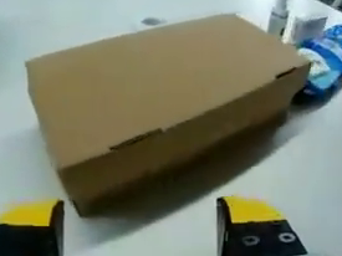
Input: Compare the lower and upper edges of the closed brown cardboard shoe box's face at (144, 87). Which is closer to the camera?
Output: Lower
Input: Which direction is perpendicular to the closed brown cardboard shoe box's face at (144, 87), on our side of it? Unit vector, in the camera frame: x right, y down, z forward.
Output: (0.07, -0.67, -0.74)
